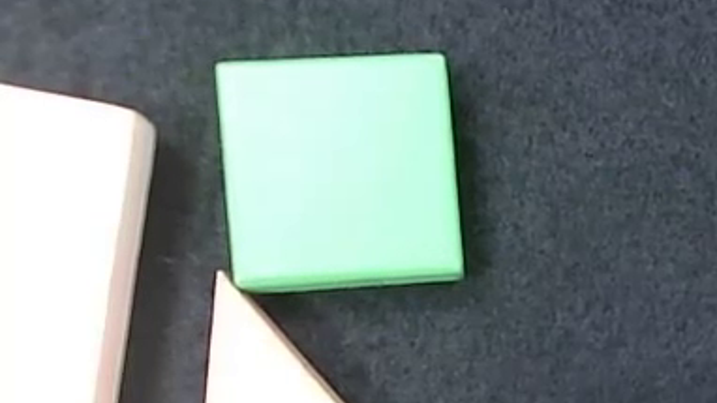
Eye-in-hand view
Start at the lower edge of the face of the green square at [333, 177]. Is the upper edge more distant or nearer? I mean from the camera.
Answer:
more distant
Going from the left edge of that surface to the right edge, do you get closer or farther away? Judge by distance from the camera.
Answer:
closer
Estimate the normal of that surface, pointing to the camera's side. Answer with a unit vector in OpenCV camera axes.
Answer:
x=-0.15, y=-0.22, z=-0.96
